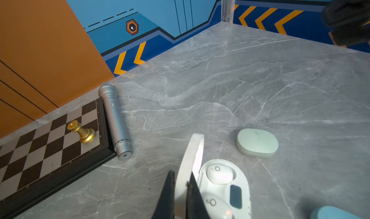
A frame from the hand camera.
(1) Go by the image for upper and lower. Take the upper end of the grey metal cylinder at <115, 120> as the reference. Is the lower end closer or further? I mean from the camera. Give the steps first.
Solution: Ends: lower <126, 159>; upper <105, 82>
Axis, upper to lower (right, down, forward): [0.52, 0.64, -0.56]
Result: Closer.
